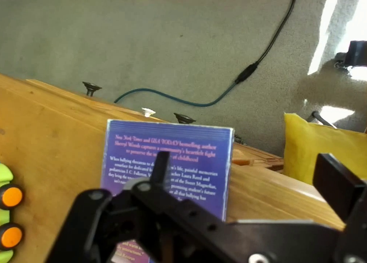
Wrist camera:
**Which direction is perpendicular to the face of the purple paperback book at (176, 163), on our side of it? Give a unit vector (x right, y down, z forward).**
(-0.45, -0.11, -0.89)

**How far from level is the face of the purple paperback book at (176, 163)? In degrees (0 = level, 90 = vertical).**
2 deg

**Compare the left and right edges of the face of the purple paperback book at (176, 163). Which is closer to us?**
the right edge

